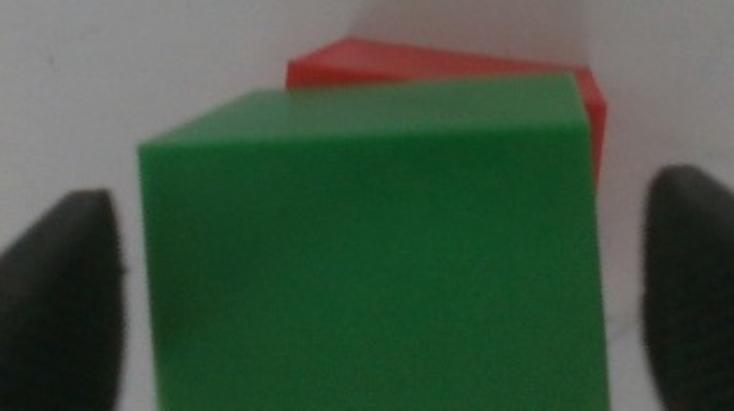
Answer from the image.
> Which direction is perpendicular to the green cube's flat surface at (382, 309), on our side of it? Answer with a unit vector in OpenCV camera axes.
(-0.11, 0.33, -0.94)
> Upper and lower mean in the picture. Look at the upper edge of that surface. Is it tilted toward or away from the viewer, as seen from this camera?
toward
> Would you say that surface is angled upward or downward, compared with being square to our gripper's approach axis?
up
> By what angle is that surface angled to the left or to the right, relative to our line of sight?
6 degrees left
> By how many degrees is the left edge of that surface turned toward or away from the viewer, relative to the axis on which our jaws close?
6 degrees away
